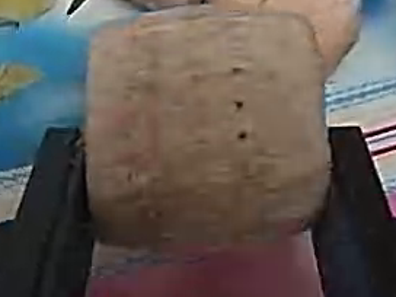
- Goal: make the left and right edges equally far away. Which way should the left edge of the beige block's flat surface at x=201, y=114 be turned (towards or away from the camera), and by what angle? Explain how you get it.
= Normal (right, down, forward): x=-0.04, y=-0.29, z=-0.96
Result: Turn it 2° towards the camera.
